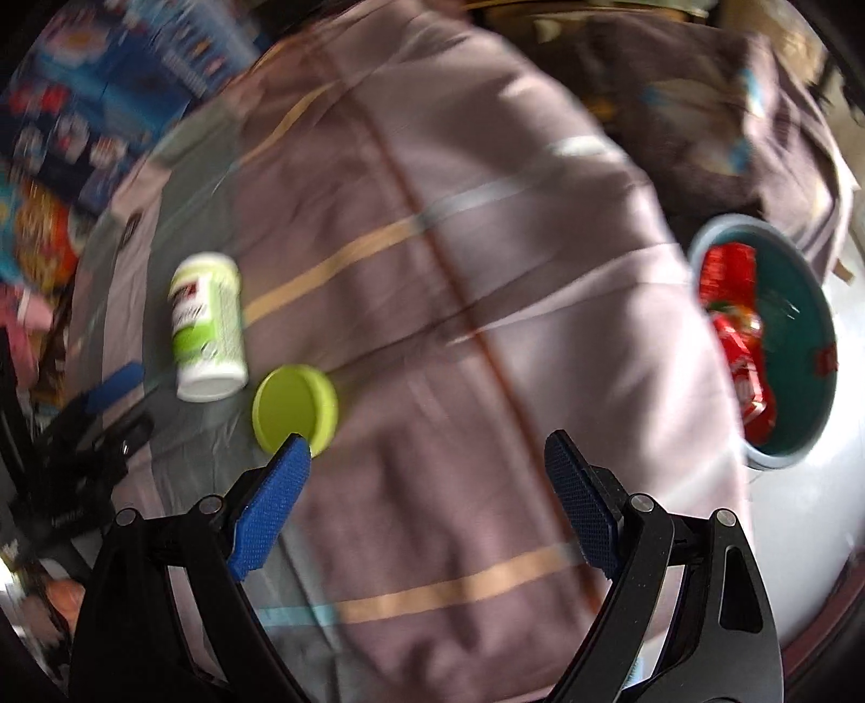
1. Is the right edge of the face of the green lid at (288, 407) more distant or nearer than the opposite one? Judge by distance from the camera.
Nearer.
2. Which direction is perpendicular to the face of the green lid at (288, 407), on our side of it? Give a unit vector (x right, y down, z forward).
[-0.27, -0.20, -0.94]
